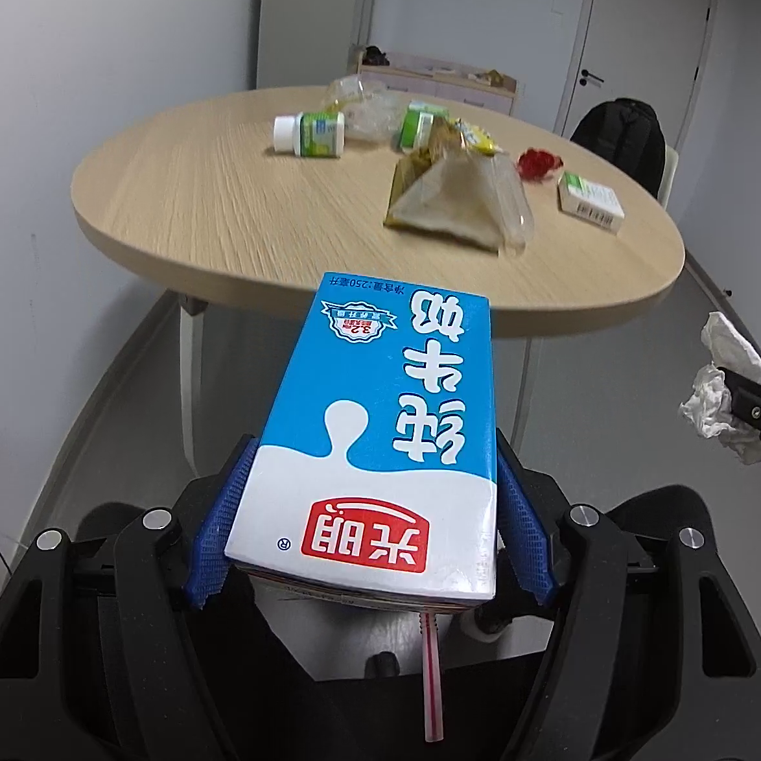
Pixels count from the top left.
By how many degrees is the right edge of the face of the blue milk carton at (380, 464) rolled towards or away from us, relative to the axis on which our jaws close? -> 3 degrees away from us
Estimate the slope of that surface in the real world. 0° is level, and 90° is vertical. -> 4 degrees
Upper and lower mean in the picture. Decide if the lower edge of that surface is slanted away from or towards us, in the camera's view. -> towards us
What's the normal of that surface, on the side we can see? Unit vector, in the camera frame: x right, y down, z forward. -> x=0.09, y=-0.60, z=-0.79
